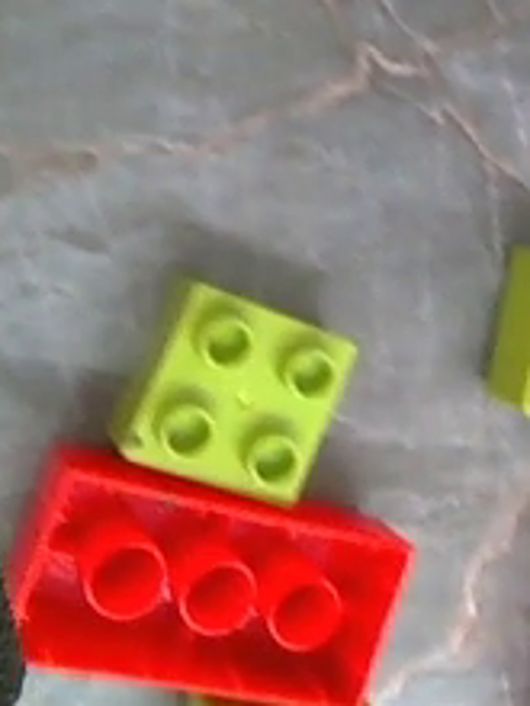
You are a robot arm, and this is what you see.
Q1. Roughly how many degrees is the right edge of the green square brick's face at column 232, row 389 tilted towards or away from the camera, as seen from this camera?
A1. 15° away from the camera

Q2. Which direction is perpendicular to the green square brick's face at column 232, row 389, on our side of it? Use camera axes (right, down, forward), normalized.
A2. (0.28, 0.12, -0.95)

